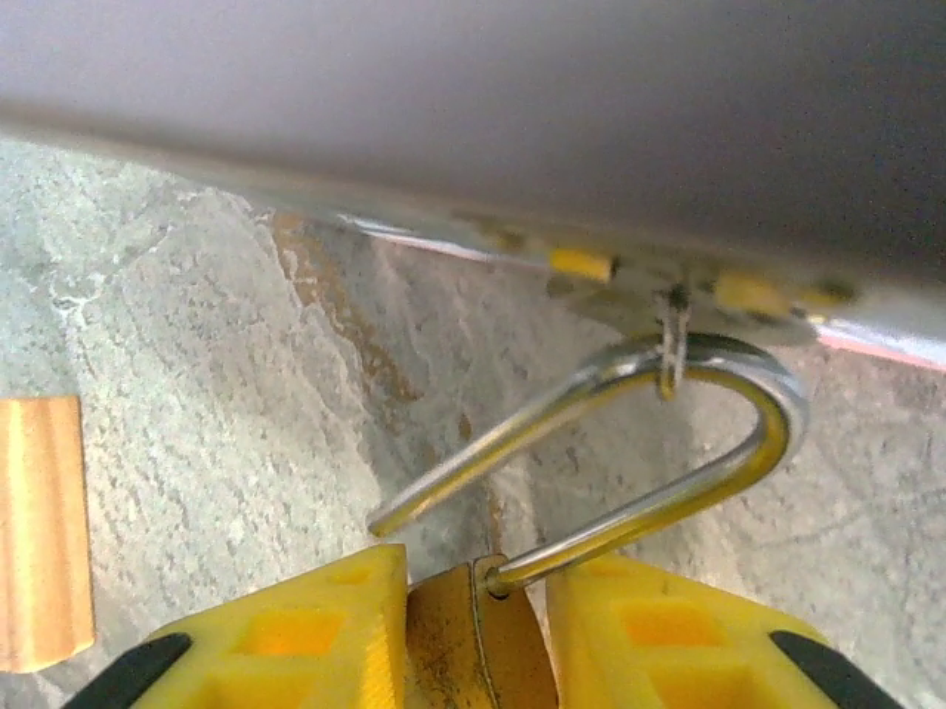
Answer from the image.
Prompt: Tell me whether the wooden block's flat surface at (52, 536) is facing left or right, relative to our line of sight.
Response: right

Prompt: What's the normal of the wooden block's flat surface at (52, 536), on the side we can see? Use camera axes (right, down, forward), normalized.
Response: (0.84, -0.12, -0.54)

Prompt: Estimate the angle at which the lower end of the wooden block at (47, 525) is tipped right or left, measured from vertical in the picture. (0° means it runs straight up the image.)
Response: 4° right

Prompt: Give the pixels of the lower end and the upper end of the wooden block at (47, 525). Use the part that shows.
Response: (56, 663) and (38, 396)

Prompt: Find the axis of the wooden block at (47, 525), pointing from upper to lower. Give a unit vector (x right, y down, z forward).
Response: (0.11, 0.99, -0.05)

